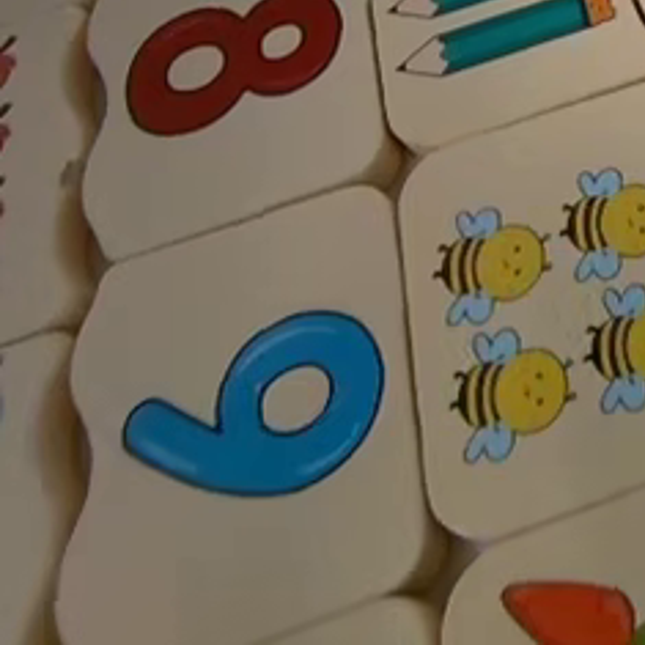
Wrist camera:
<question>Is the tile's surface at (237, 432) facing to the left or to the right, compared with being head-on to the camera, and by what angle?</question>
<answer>Left by 31°.</answer>
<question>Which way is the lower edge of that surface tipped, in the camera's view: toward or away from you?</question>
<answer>Toward.</answer>
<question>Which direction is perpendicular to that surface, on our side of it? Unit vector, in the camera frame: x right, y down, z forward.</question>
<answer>x=-0.46, y=-0.29, z=-0.84</answer>
